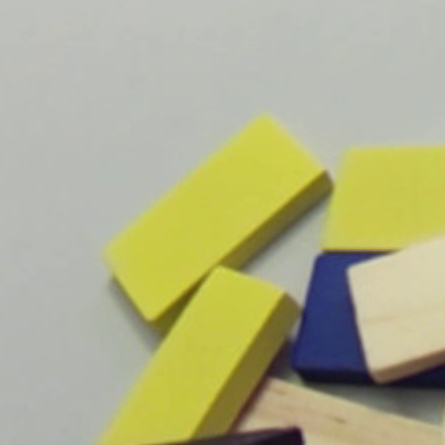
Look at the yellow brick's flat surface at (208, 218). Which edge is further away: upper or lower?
upper
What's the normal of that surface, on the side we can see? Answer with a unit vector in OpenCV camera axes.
(-0.40, -0.52, -0.75)
